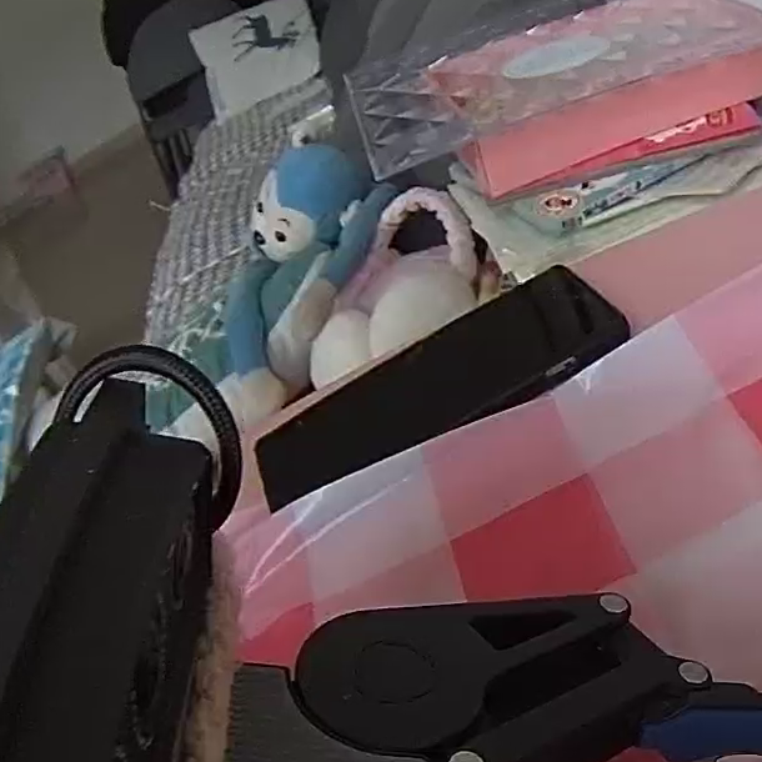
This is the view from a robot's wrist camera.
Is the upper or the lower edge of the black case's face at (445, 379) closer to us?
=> The lower edge.
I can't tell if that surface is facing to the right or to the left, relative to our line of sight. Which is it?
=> Left.
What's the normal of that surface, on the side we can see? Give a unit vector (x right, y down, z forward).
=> x=-0.44, y=-0.74, z=-0.51
